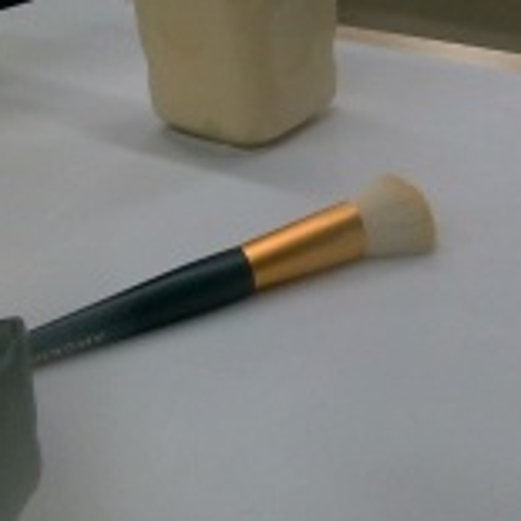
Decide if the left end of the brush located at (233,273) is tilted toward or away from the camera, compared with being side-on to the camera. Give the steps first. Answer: Ends: left (29,350); right (426,201)
Axis, right to left (right, down, forward): x=-0.90, y=0.34, z=-0.27
Result: Toward
